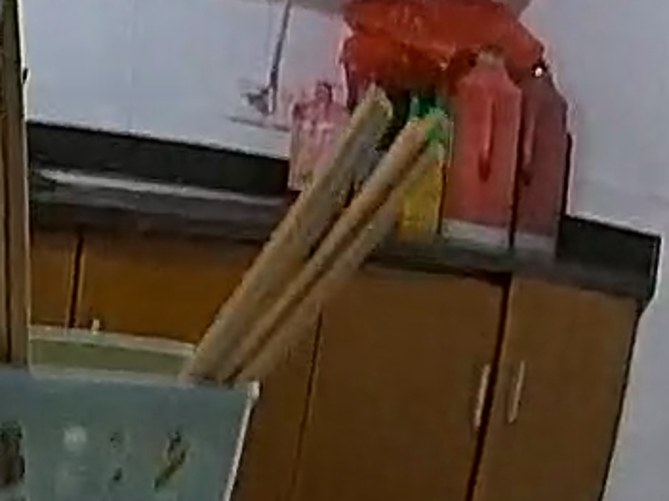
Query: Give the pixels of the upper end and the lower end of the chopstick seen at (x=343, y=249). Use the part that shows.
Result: (x=437, y=113) and (x=244, y=382)
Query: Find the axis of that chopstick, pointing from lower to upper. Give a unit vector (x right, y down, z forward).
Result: (0.60, -0.78, -0.16)
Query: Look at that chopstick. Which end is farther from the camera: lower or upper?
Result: Lower
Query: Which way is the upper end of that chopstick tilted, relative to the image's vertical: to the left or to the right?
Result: Right
